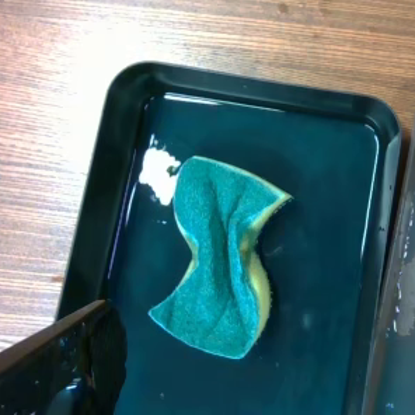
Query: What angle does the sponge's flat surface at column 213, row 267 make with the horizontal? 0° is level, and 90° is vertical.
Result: 2 deg
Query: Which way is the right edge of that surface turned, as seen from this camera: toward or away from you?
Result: toward
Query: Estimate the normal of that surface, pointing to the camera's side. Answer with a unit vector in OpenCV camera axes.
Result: (-0.28, -0.04, -0.96)
